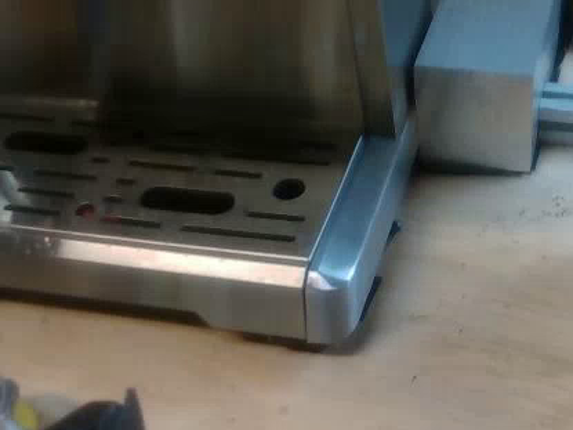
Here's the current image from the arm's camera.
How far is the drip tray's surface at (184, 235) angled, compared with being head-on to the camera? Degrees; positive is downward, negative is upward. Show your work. Normal (right, down, forward): x=-0.20, y=-0.72, z=-0.67
Result: -47
